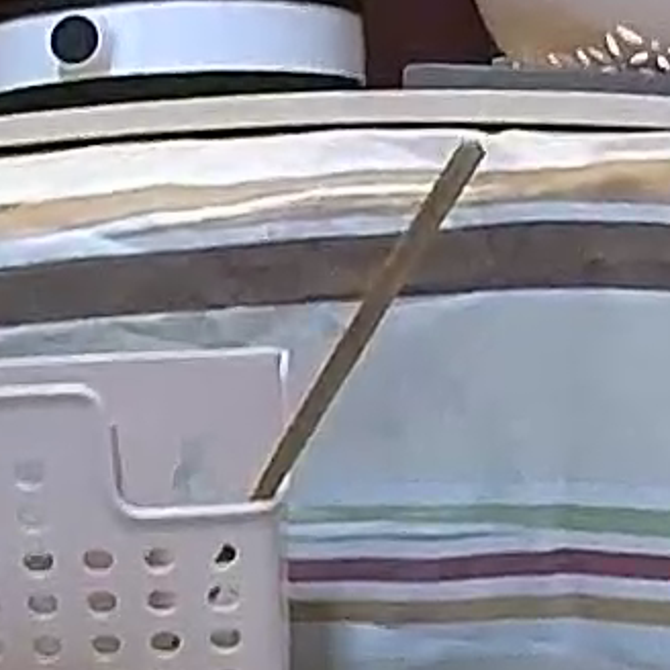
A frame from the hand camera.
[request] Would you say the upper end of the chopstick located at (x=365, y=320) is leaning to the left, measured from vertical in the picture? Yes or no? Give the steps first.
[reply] Ends: upper (x=476, y=139); lower (x=256, y=502)
Result: no
